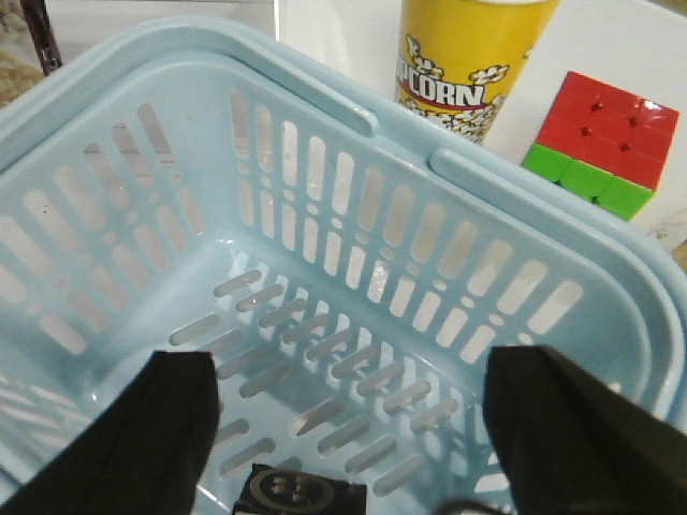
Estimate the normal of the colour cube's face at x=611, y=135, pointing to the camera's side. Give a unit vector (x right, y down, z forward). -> [0.05, -0.48, -0.88]
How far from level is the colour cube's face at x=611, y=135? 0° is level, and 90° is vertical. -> 1 degree
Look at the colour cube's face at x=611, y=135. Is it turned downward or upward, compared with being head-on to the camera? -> up
